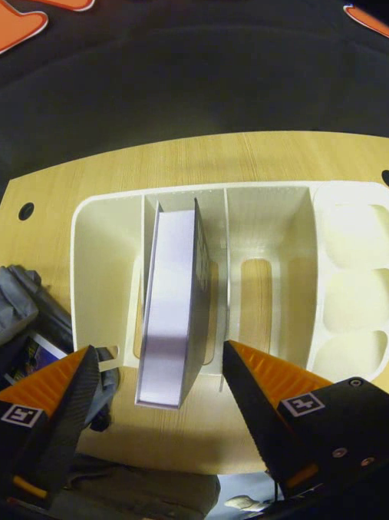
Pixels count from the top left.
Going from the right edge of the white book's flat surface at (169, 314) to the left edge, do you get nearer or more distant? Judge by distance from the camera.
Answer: More distant.
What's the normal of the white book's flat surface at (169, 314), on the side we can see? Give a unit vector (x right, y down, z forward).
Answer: x=-0.10, y=-0.27, z=-0.96
